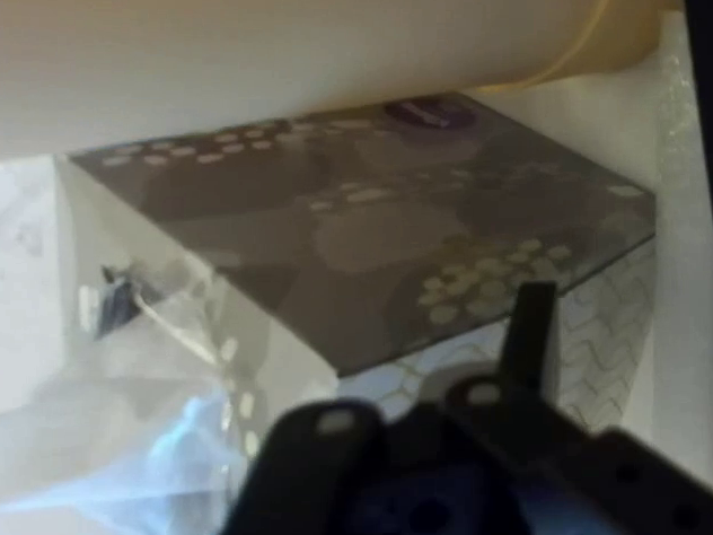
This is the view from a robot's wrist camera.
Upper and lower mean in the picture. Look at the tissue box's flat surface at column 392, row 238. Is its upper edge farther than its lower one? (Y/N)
Y

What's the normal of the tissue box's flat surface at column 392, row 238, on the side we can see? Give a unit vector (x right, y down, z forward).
[0.07, -0.83, -0.56]

